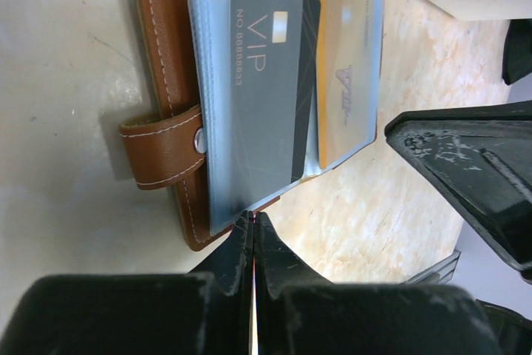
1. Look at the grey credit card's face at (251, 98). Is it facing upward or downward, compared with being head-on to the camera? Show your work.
Normal (right, down, forward): (0.75, 0.34, -0.57)
Result: Downward.
